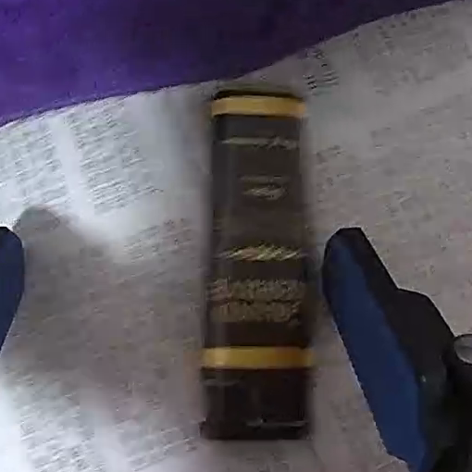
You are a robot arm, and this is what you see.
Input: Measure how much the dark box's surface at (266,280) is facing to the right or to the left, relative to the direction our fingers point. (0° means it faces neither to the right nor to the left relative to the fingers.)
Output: 1° right
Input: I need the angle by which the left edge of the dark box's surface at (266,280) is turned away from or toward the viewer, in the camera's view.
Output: 10° toward
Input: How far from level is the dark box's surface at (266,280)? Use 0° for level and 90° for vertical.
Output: 3°
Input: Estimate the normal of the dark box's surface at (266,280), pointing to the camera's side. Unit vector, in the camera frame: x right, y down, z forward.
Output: x=0.13, y=-0.18, z=-0.98
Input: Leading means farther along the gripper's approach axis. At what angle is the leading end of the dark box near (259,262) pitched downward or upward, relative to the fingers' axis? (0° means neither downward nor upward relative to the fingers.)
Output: 50° up
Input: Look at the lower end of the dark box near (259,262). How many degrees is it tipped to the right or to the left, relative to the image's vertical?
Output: 1° right
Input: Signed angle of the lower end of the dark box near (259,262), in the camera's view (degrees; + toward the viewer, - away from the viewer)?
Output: 8
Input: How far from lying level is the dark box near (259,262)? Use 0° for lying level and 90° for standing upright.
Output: 2°
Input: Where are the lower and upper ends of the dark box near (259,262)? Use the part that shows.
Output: (258,440) and (254,83)
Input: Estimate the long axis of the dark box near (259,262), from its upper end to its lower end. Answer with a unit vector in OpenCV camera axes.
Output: x=0.01, y=0.98, z=-0.18
